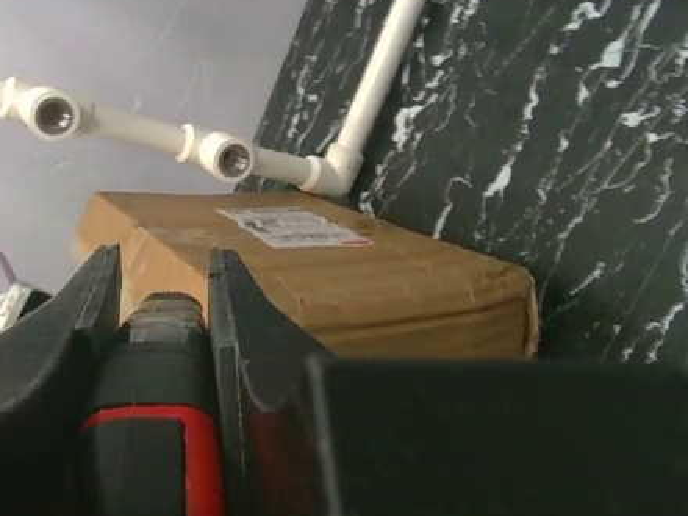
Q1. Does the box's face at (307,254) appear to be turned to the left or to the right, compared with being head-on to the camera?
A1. Right

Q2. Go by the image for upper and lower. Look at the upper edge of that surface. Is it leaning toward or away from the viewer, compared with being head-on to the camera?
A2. Away

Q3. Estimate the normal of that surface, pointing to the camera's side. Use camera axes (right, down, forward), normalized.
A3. x=0.11, y=-0.96, z=-0.26

